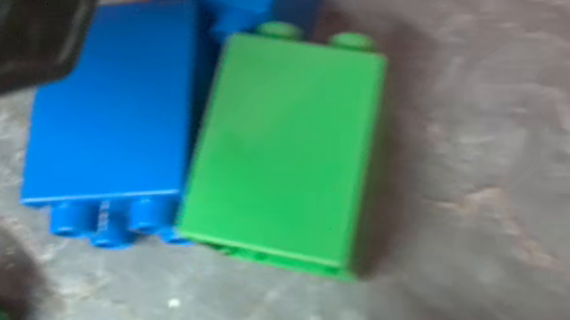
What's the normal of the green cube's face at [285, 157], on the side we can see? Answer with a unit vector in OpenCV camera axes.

[-0.20, -0.24, -0.95]

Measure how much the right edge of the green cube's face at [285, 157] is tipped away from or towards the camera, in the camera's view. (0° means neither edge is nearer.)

12 deg towards the camera

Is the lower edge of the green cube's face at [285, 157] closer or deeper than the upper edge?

closer

